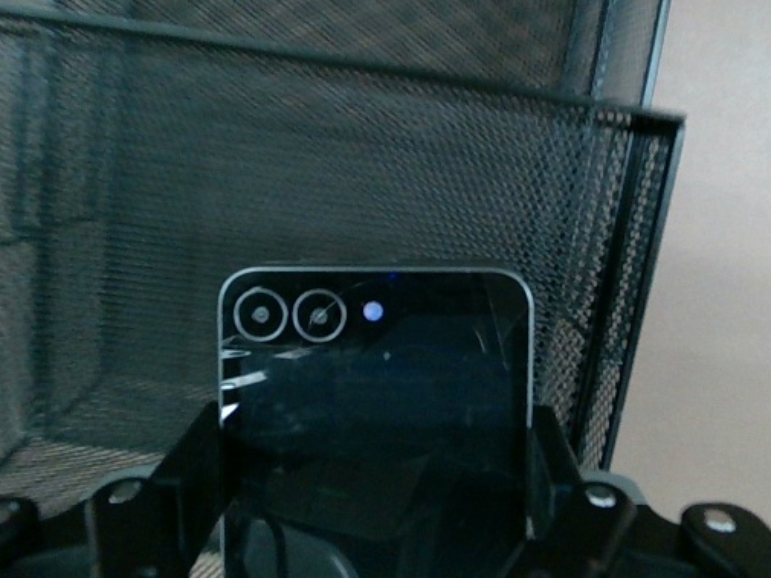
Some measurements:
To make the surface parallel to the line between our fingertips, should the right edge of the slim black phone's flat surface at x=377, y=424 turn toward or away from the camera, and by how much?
Turn it away from the camera by 3°.

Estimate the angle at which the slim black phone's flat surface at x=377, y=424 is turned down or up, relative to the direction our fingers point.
Up by 6°.

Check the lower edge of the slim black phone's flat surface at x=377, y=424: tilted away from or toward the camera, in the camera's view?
Away.

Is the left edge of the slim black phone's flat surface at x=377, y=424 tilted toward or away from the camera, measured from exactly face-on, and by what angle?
Away by 7°.

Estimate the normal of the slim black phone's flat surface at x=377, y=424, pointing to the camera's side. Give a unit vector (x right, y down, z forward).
(-0.11, 0.14, -0.98)

